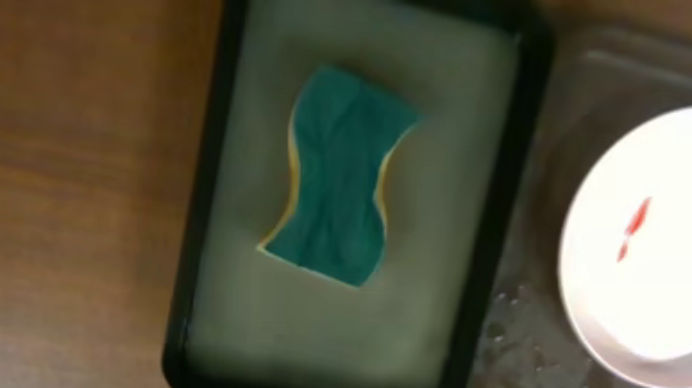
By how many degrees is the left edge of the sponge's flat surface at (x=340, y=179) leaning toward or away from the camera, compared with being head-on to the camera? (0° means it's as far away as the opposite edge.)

toward by 4°

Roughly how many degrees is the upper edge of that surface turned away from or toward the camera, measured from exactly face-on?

away by 4°

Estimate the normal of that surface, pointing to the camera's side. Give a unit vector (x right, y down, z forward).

(0.08, -0.04, -1.00)

